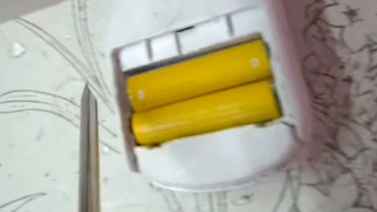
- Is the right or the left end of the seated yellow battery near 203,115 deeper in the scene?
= the left end
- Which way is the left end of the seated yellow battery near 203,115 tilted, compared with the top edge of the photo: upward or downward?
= downward
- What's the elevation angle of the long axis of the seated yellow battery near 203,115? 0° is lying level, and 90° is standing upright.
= 1°
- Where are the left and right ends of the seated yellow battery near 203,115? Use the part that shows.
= 132,133 and 276,96
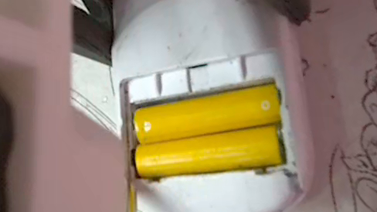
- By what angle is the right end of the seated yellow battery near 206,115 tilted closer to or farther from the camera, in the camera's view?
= closer to the camera by 12°
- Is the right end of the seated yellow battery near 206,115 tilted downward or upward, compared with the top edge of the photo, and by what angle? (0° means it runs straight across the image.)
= upward by 10°
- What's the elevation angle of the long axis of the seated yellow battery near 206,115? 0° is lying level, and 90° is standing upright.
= 3°
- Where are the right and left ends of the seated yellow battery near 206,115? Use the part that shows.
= 280,102 and 134,127
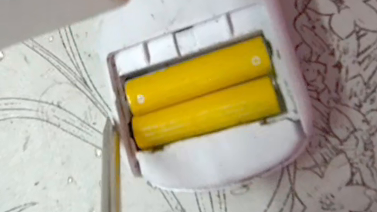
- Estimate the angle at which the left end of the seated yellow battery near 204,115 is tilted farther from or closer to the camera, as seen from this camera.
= farther from the camera by 7°
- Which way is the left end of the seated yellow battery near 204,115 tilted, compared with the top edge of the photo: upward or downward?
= downward
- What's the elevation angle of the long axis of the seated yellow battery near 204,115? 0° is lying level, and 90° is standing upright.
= 1°
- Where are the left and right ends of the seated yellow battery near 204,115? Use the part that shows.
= 133,137 and 277,91
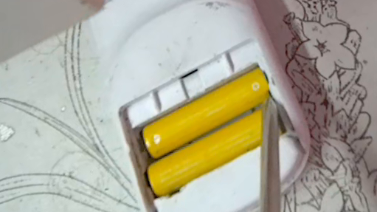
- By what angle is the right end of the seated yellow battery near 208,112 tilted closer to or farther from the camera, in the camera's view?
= closer to the camera by 11°
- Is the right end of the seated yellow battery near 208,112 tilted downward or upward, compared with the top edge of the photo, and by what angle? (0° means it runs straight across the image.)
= upward by 27°
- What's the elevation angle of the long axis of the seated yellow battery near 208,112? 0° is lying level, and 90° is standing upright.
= 0°
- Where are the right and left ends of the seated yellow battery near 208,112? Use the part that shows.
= 268,81 and 145,145
